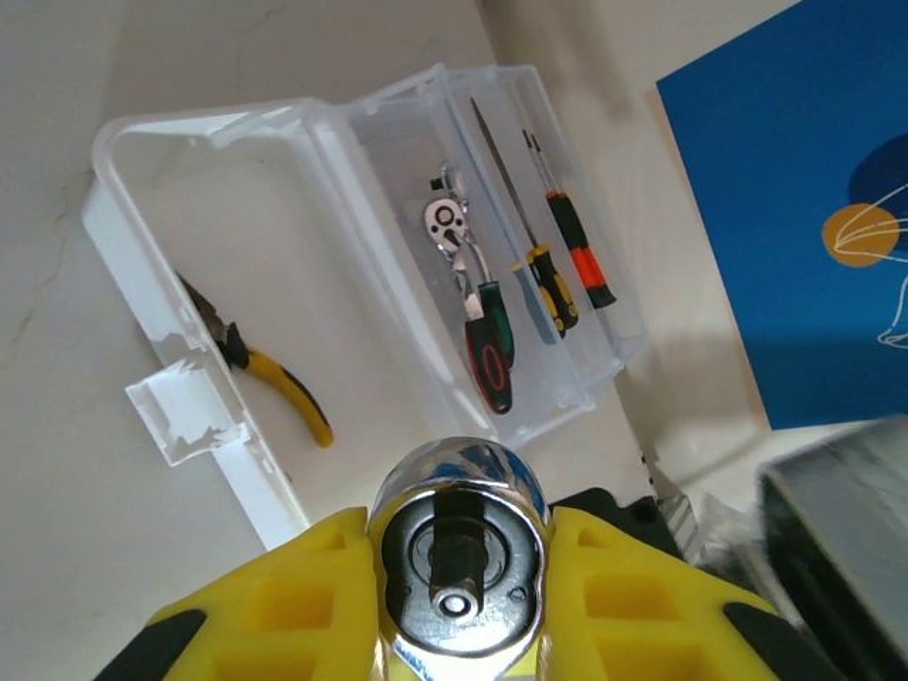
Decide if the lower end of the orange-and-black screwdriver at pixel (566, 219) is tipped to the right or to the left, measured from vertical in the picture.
Right

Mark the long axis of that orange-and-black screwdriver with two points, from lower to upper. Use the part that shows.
(606, 306) and (525, 128)

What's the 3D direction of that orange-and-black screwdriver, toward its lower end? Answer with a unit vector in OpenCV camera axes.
x=0.43, y=0.90, z=0.09

